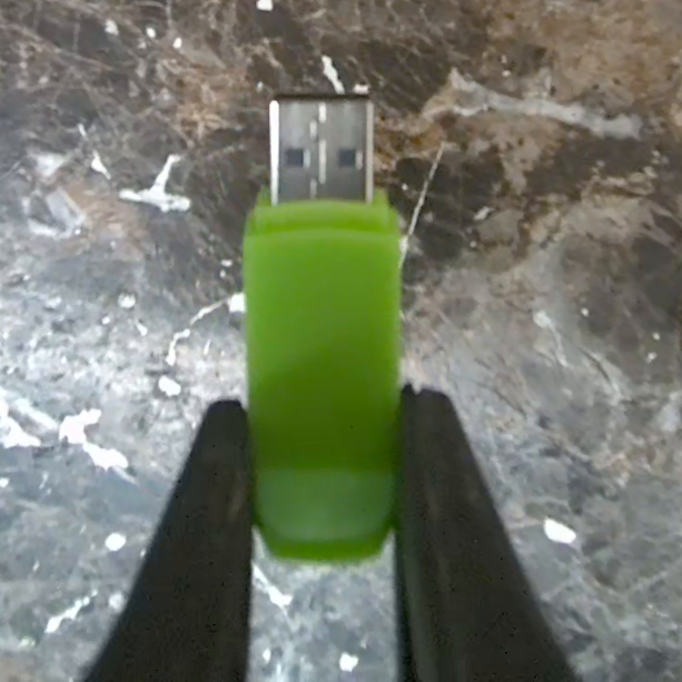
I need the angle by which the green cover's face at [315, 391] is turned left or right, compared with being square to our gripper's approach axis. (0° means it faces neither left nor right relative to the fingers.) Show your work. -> Normal (right, down, forward): [0.05, 0.46, -0.89]
Fingers: [0.00, -0.75, 0.66]
Result: Right by 2°
